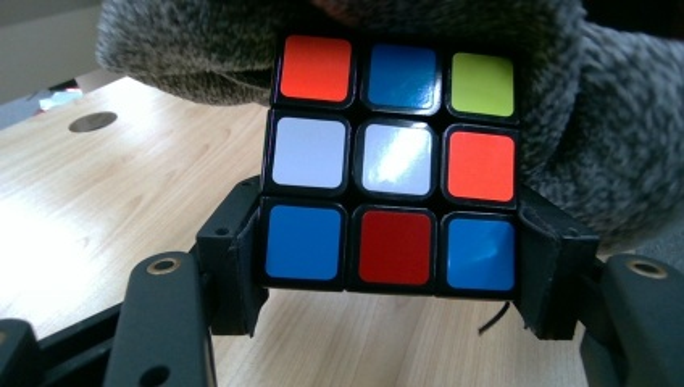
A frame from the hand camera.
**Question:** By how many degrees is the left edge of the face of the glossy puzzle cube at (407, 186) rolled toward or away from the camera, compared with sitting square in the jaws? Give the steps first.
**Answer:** Normal (right, down, forward): (0.03, -0.08, -1.00)
Line between the fingertips: (1.00, 0.01, 0.00)
Result: toward by 2°

